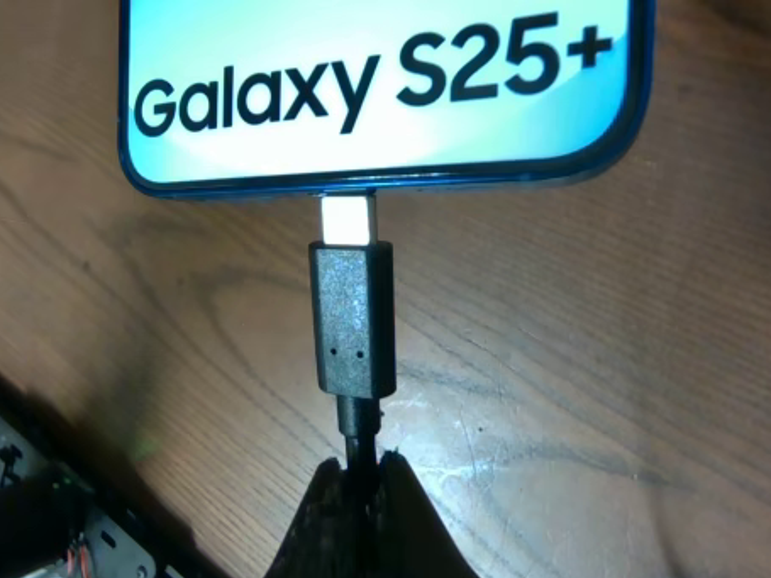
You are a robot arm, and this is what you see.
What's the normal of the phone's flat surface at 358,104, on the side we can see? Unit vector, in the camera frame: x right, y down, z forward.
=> x=-0.30, y=0.04, z=-0.95
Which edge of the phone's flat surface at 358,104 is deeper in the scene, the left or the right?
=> left
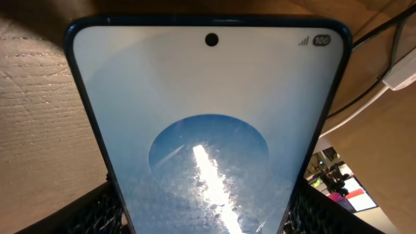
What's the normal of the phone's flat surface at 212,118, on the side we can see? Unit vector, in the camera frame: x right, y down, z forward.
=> x=0.02, y=0.49, z=-0.87
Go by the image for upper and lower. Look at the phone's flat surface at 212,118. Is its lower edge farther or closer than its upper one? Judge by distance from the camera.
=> farther
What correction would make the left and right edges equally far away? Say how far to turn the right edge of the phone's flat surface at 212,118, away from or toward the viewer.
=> turn it toward the viewer by 3 degrees
